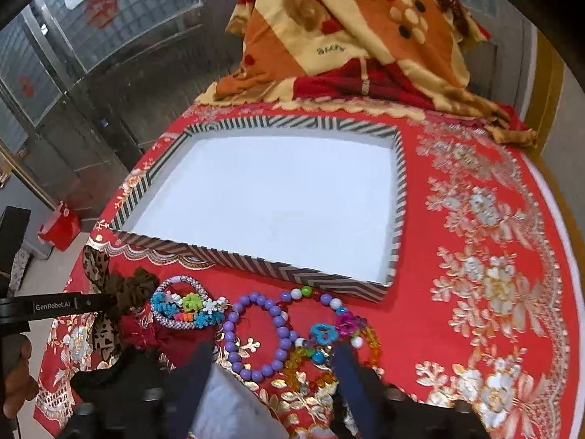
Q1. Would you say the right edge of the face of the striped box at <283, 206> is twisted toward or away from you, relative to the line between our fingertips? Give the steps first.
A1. Normal (right, down, forward): (-0.15, -0.62, -0.77)
Line between the fingertips: (0.99, 0.02, 0.10)
Result: Toward me

